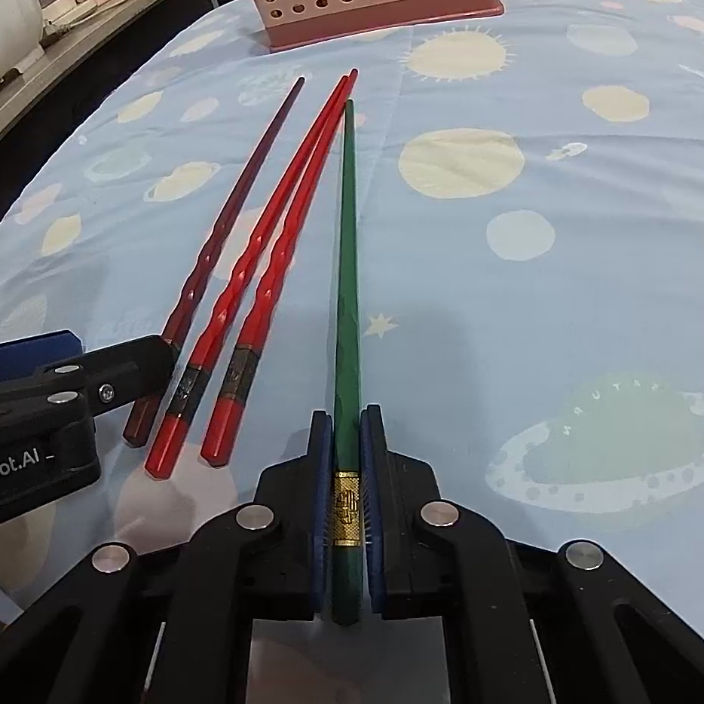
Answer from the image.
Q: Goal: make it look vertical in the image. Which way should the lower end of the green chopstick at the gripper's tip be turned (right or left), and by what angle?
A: 0 degrees
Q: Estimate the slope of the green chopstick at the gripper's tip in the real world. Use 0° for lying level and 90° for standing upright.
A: 4 degrees
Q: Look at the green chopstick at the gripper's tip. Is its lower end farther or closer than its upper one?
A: closer
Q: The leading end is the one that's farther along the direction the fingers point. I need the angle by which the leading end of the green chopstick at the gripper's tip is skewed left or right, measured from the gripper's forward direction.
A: 0 degrees
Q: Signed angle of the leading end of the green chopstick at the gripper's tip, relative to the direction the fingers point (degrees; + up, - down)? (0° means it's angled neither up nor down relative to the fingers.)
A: 34
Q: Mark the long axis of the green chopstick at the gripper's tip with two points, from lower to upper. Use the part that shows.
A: [347, 625] and [348, 100]
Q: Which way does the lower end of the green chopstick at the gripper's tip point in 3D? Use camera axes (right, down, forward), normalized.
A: [0.00, 0.81, -0.59]
